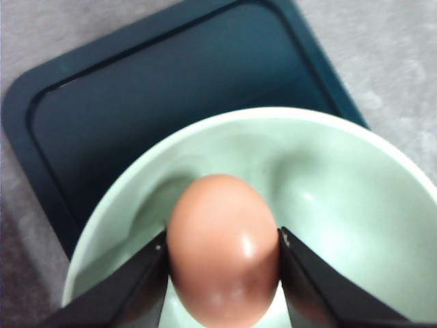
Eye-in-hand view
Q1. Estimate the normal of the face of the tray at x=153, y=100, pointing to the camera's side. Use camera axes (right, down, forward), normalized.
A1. x=0.06, y=-0.11, z=-0.99

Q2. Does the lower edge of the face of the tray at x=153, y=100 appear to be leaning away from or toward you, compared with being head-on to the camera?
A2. toward

